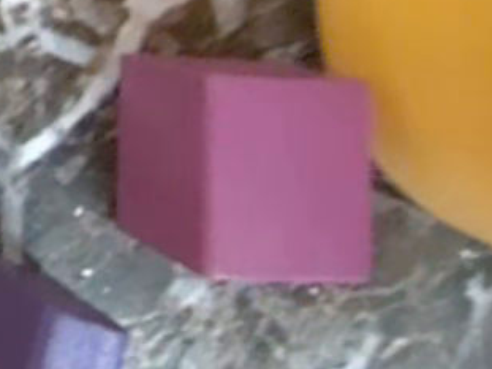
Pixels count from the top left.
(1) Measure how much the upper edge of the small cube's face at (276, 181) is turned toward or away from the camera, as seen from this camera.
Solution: toward the camera by 12 degrees
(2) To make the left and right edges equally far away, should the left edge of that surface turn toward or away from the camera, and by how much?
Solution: turn it away from the camera by 34 degrees
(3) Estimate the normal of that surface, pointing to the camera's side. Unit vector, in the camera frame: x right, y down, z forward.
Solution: [0.53, 0.18, -0.83]
